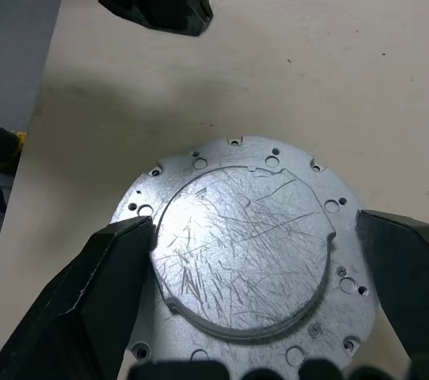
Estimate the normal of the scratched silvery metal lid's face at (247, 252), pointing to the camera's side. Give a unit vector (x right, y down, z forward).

[-0.05, -0.52, -0.85]

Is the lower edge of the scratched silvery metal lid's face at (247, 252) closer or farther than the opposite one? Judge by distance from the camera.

closer

